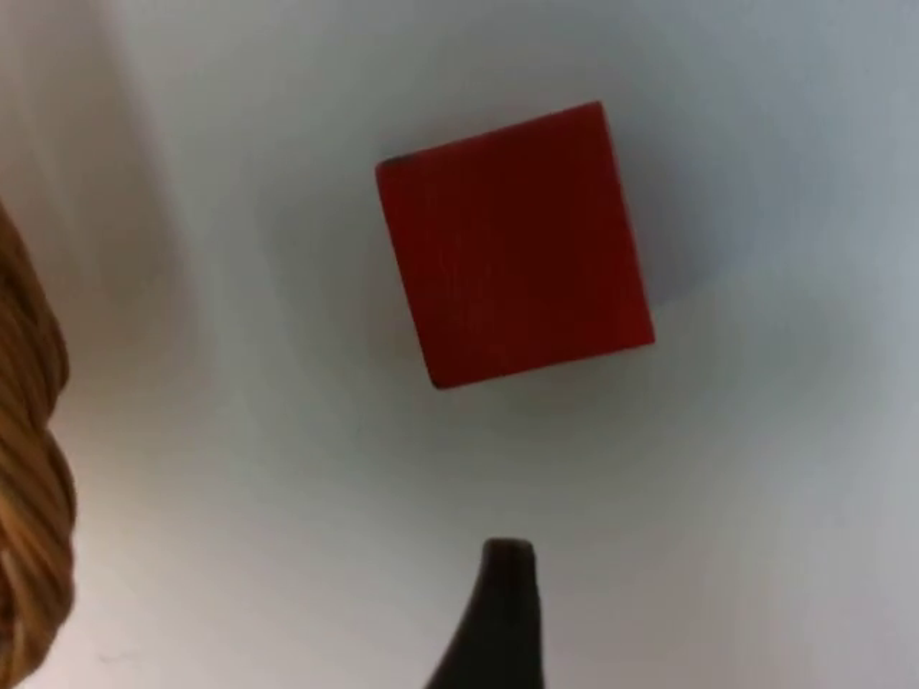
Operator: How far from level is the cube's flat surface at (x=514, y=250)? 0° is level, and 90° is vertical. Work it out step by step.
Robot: Normal (right, down, forward): (-0.20, 0.13, -0.97)
Up: (-0.20, 0.16, -0.97)
Result: 2°.
